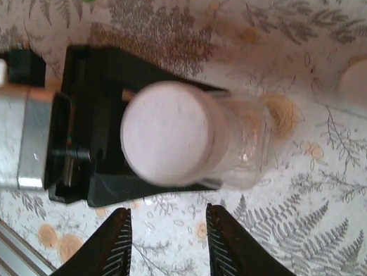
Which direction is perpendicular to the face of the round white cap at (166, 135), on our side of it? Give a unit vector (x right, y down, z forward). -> (-0.33, -0.03, -0.94)
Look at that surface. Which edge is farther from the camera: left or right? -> left
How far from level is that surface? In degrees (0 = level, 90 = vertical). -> 0 degrees
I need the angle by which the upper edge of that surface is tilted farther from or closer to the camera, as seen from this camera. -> 2 degrees farther
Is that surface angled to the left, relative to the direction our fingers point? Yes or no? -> yes
